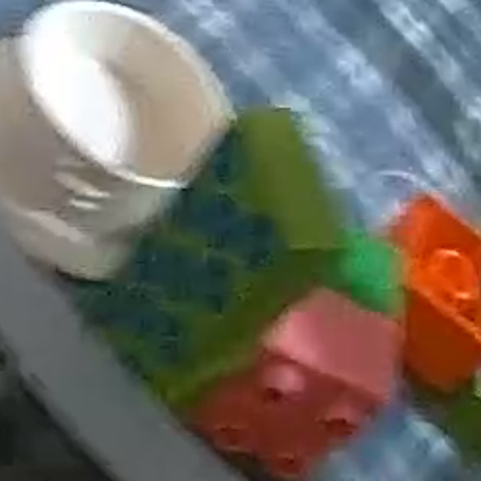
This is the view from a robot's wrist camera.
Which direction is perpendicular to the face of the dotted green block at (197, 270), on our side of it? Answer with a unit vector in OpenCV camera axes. x=-0.77, y=0.00, z=-0.64
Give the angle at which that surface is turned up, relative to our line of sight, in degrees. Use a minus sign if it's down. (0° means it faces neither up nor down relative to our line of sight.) -1
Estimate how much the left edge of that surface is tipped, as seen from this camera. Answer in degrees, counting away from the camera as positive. 53
